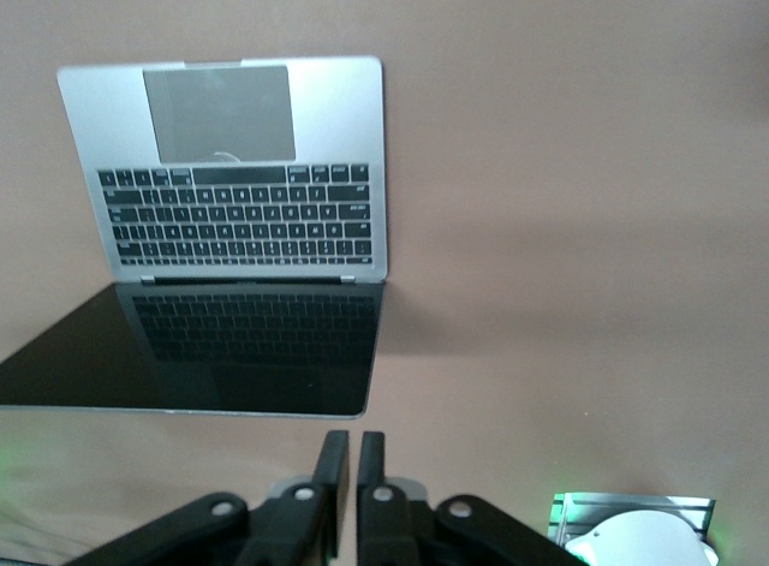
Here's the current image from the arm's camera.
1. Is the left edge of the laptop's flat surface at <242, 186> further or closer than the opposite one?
Further.
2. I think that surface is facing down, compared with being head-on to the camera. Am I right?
Yes.
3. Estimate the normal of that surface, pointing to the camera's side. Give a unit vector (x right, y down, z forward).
(-0.08, 0.36, -0.93)
